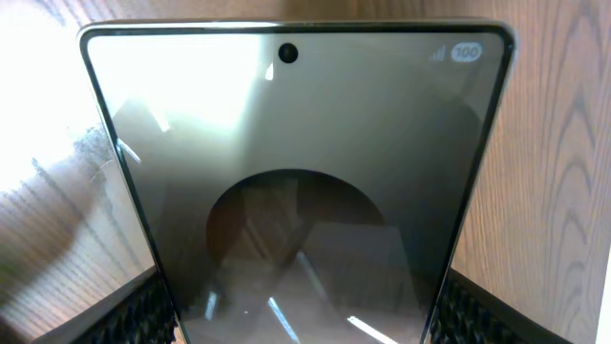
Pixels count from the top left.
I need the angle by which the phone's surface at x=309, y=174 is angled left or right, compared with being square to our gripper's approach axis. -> Left by 1 degree
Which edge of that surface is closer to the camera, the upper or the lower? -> Upper
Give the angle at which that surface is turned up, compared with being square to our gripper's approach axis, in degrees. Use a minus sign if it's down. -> -2
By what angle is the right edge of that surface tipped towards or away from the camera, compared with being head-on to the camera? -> Towards by 2 degrees
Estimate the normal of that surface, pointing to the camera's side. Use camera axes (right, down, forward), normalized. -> [-0.04, 0.48, -0.88]
